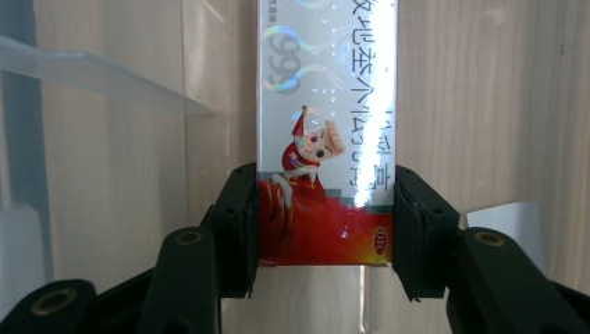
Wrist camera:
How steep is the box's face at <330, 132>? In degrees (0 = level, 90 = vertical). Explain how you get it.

Normal (right, down, forward): [-0.02, 0.05, -1.00]
Up: [0.01, 0.10, -1.00]
Result: 3°.

